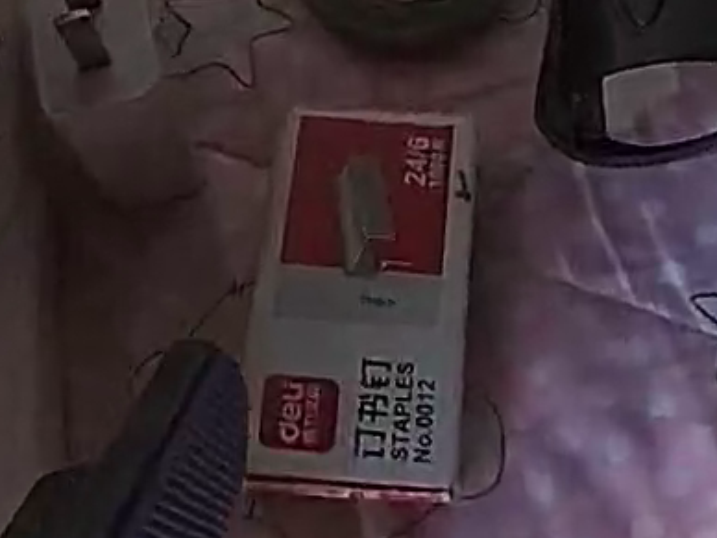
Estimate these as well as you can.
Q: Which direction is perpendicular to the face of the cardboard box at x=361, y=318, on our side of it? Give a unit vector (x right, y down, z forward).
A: x=-0.04, y=-0.34, z=-0.94
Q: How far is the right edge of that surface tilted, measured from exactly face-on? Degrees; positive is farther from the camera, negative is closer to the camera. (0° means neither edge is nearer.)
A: -3
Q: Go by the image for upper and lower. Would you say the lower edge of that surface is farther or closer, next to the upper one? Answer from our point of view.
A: closer
